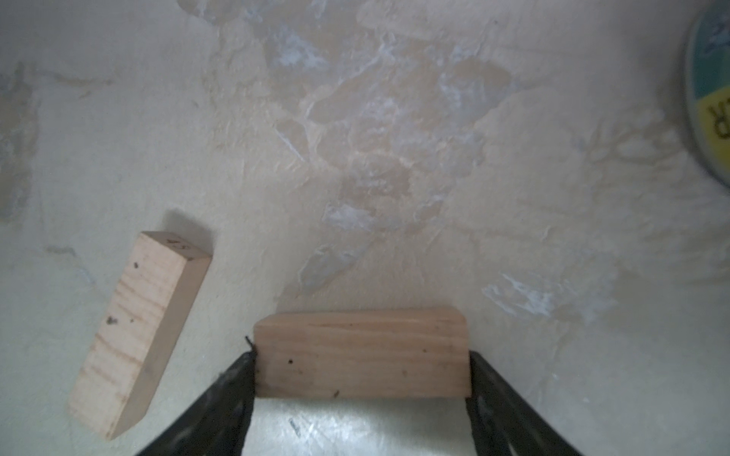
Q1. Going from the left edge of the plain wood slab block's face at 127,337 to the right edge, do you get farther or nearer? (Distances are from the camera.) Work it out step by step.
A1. Normal (right, down, forward): [-0.11, -0.03, -0.99]
Result: Nearer

